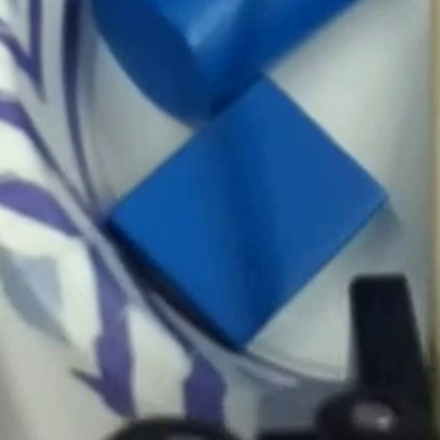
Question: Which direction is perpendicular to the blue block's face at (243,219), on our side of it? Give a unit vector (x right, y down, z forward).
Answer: [0.18, -0.26, -0.95]

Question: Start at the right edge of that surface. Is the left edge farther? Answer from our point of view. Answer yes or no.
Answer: No.

